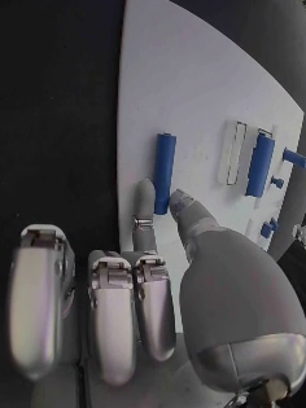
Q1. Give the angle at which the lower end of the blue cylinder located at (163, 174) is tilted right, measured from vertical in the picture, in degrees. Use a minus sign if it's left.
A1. -5

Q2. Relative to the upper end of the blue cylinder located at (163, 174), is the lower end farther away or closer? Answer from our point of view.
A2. Farther away.

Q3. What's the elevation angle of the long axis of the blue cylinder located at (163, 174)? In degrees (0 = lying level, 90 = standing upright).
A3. 0°.

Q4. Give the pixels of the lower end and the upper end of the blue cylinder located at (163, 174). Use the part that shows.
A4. (160, 214) and (166, 133)

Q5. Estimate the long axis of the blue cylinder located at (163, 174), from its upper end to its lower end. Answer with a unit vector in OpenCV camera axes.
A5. (-0.06, 0.92, 0.38)

